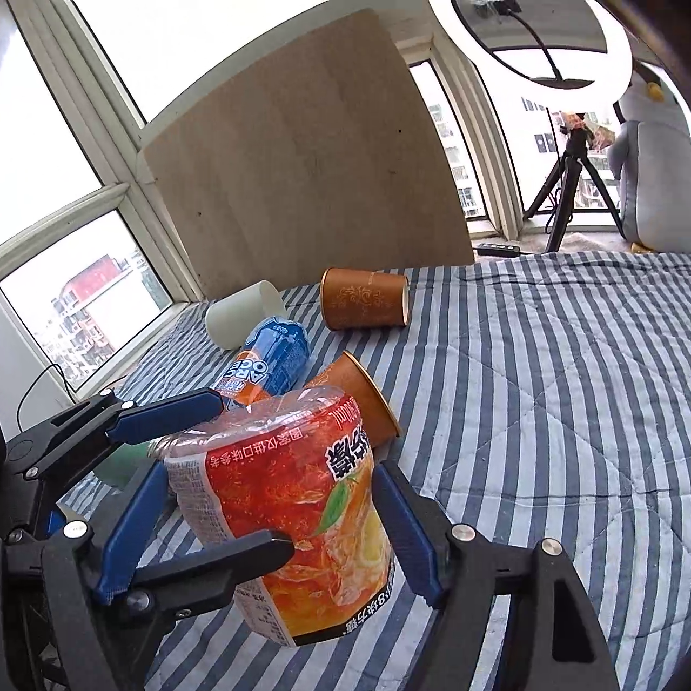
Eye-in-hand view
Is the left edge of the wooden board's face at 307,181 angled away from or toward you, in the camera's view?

Away.

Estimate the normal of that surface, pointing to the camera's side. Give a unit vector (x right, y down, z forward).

x=-0.39, y=0.49, z=-0.78

